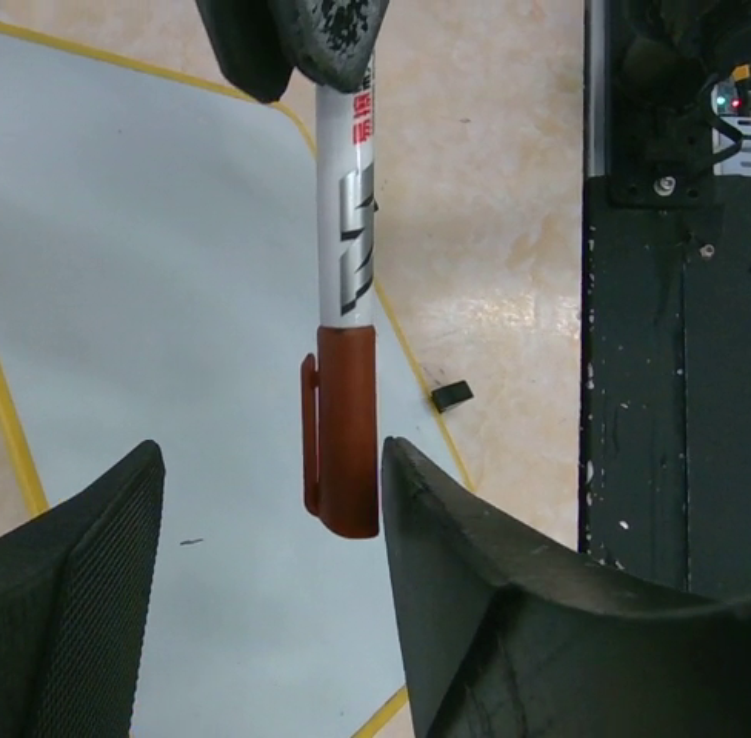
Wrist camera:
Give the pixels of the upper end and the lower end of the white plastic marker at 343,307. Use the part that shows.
348,63 and 337,537
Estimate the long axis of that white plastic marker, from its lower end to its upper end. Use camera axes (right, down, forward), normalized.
x=0.04, y=-0.97, z=-0.22
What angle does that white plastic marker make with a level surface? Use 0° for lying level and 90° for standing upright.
24°
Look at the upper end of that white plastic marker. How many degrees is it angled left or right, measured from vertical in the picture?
1° right
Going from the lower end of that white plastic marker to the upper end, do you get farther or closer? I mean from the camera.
Closer
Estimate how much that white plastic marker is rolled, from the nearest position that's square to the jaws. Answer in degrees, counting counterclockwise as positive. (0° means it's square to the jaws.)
0
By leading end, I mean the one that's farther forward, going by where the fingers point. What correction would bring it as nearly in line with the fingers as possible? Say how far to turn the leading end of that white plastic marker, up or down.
Turn it 53° down
